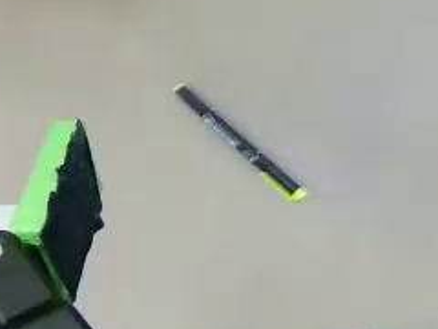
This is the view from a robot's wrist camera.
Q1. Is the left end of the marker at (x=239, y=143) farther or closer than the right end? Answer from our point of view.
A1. farther

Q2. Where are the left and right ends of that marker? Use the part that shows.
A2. (x=177, y=87) and (x=303, y=199)

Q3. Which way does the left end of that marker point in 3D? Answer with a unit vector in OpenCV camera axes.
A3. (-0.72, -0.67, 0.18)

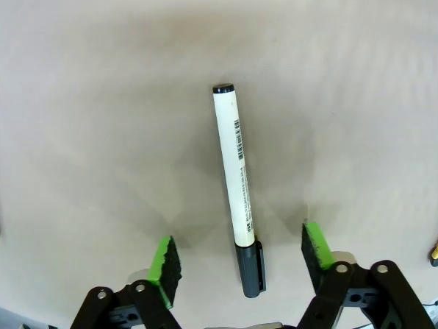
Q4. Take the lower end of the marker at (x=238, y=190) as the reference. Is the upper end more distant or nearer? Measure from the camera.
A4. nearer

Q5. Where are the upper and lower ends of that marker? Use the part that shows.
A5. (x=221, y=84) and (x=254, y=297)

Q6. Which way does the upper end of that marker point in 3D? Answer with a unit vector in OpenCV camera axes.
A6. (-0.17, -0.92, -0.36)

